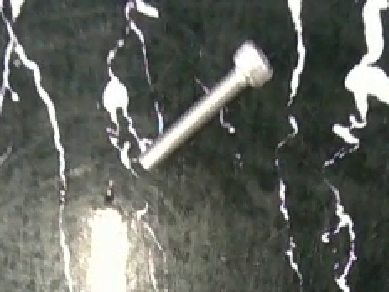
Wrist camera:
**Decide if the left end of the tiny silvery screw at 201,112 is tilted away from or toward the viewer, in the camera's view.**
Away.

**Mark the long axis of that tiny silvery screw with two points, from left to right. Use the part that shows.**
142,166 and 263,55

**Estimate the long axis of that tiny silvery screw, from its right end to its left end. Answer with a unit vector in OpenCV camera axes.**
x=-0.75, y=0.63, z=0.22

